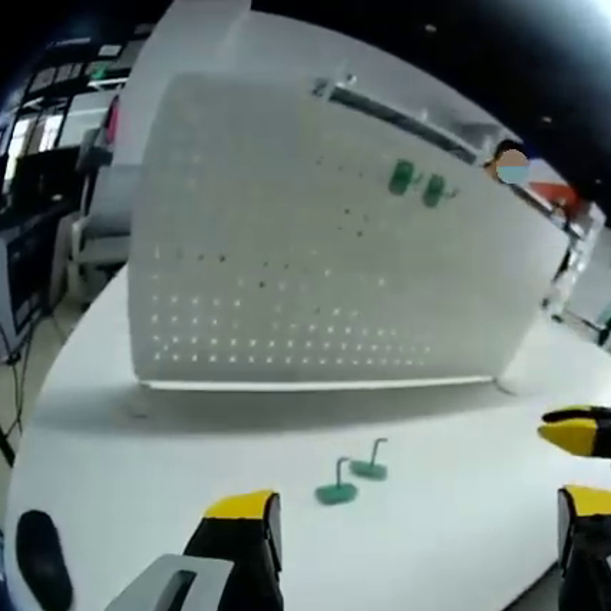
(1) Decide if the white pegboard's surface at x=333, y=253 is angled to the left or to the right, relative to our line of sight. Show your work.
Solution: Normal (right, down, forward): x=0.23, y=0.43, z=-0.88
Result: right
